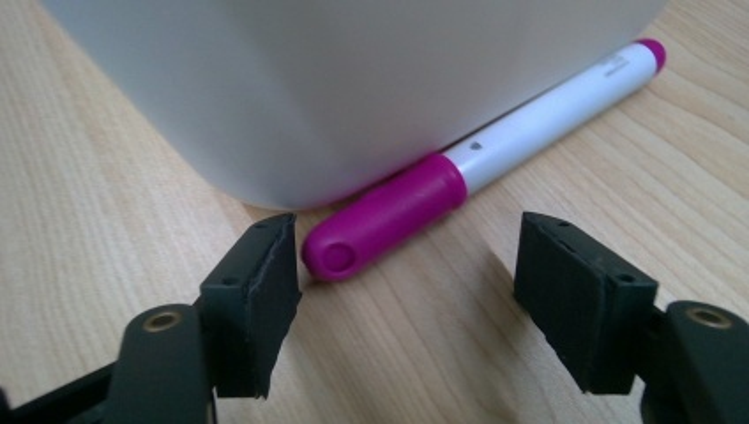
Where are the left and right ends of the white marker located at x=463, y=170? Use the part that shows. x=305, y=264 and x=664, y=49
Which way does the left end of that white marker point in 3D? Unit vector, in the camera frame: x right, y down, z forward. (-0.84, 0.49, -0.24)
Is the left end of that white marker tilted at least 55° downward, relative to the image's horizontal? Nope
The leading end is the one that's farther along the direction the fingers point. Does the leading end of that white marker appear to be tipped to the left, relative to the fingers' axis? Nope
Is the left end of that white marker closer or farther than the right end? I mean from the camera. Closer
